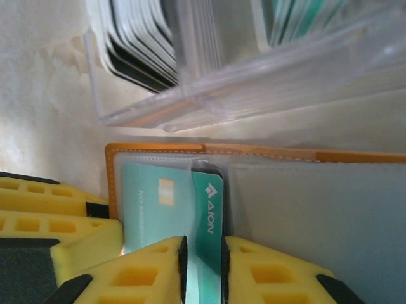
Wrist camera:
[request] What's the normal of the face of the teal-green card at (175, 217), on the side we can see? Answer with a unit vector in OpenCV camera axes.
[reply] (-0.55, 0.07, -0.83)
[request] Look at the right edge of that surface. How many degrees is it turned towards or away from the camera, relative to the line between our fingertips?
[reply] 34° towards the camera.
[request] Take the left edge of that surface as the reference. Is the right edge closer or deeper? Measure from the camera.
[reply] Closer.
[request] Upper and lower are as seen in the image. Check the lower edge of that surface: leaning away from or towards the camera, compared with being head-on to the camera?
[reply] Away from the camera.
